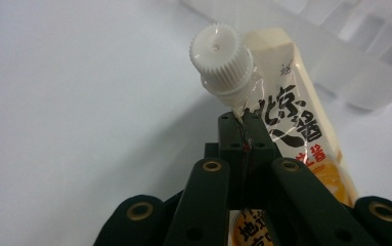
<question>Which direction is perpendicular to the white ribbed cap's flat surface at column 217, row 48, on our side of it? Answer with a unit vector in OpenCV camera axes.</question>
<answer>x=-0.25, y=-0.23, z=-0.94</answer>
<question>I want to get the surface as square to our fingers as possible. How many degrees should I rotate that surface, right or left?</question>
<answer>turn it right by 11°</answer>
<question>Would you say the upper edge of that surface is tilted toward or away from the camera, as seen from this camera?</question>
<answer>away</answer>
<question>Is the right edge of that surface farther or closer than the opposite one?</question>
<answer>closer</answer>
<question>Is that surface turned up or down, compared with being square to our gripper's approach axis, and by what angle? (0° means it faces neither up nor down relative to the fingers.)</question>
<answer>up by 31°</answer>
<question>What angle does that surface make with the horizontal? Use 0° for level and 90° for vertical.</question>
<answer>18°</answer>
